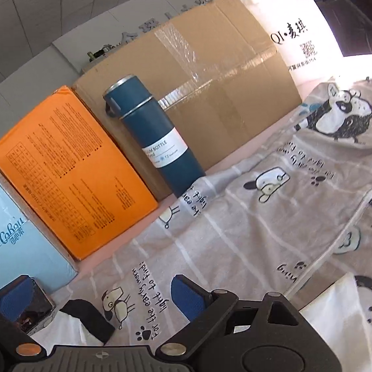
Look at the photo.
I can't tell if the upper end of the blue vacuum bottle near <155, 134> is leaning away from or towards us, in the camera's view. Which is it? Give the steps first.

Ends: upper <113, 84>; lower <192, 188>
Axis, lower to upper (right, down, forward): [-0.52, -0.77, -0.36]
Result: towards

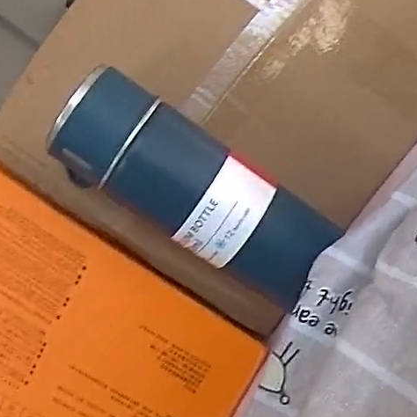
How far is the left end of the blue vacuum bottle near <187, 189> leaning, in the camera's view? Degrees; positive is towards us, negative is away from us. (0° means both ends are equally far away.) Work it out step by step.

Ends: left <66, 102>; right <312, 277>
Axis, right to left (right, down, forward): [-0.81, -0.57, -0.13]
Result: 5

